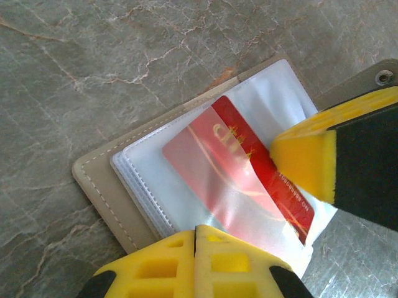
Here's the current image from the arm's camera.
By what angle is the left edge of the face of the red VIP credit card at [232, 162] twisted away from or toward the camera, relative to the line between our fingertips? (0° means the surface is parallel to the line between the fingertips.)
29 deg toward the camera
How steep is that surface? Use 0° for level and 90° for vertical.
3 deg
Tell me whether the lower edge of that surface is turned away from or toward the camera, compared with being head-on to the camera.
toward the camera
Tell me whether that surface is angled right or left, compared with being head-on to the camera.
right
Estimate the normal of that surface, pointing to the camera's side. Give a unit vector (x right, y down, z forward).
[0.47, -0.29, -0.83]
